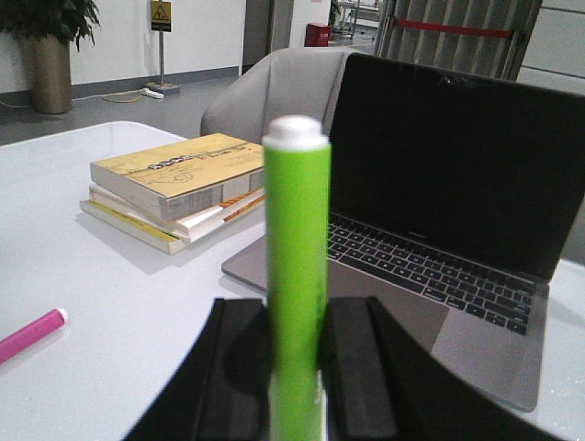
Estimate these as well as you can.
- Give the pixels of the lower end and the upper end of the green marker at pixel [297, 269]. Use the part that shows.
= [296, 440] and [299, 116]
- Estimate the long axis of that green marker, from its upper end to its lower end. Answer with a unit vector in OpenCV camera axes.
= (0.00, 0.92, 0.40)
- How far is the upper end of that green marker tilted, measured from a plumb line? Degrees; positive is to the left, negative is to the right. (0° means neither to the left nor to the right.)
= 5
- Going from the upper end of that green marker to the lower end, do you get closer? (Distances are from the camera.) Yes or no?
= No.
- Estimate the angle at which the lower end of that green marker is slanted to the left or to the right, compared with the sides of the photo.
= 0 deg.
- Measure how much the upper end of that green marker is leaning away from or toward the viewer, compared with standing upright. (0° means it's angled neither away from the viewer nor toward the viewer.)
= Away from the viewer by 5 deg.
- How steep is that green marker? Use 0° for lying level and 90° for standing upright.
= 83 deg.
